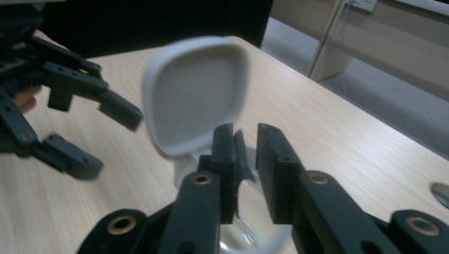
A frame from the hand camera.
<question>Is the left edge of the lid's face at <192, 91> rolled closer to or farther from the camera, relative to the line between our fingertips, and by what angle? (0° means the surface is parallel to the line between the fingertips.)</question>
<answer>39° closer</answer>
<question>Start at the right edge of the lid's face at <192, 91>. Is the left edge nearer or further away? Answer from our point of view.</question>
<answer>Nearer</answer>
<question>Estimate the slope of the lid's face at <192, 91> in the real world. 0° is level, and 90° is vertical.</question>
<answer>84°</answer>
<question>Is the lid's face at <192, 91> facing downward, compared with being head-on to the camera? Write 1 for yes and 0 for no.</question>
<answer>1</answer>
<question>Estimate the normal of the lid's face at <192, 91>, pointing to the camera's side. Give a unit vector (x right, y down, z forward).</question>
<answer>[0.62, 0.64, -0.44]</answer>
